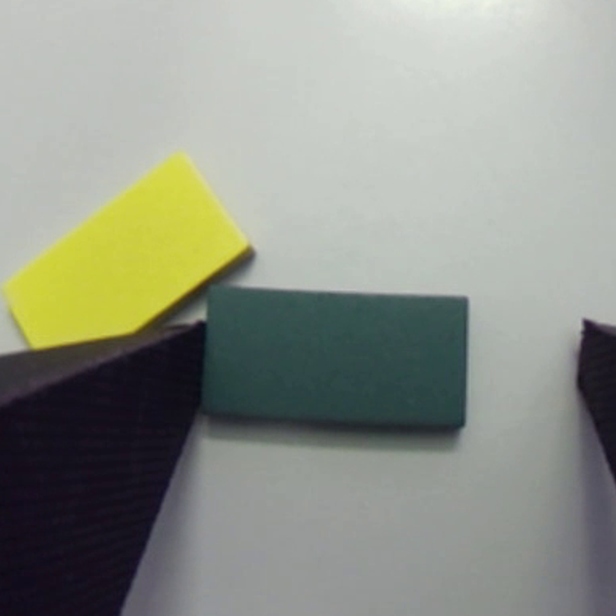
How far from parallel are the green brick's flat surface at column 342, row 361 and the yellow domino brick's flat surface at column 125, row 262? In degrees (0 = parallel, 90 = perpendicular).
1°
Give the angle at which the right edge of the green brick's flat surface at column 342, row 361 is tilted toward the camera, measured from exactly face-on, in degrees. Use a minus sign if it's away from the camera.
3
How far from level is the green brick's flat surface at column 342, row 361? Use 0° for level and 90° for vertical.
1°
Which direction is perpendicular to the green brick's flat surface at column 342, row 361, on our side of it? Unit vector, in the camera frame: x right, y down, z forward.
(-0.09, -0.10, -0.99)
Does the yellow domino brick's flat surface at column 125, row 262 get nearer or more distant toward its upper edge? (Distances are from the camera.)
more distant
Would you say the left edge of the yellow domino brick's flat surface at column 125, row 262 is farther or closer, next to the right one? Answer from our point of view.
farther
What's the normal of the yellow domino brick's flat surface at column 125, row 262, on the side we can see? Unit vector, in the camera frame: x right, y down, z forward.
(-0.08, -0.11, -0.99)
